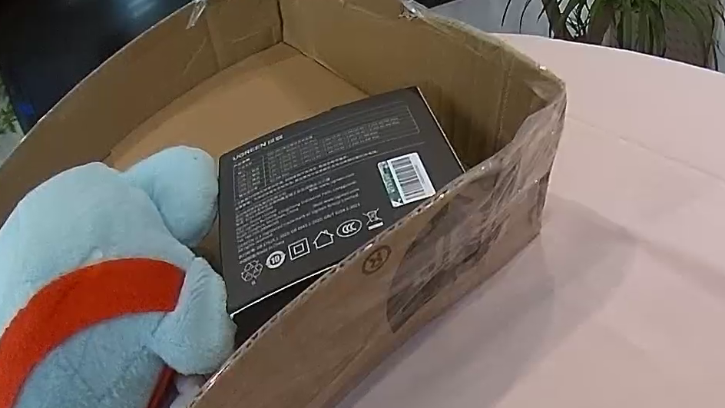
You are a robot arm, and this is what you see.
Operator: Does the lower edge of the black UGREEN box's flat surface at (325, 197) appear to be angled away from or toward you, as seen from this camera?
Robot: Toward
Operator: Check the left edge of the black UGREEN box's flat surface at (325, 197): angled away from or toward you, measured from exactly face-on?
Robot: Away
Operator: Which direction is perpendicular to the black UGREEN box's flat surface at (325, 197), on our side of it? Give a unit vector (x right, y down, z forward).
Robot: (-0.19, -0.69, -0.69)
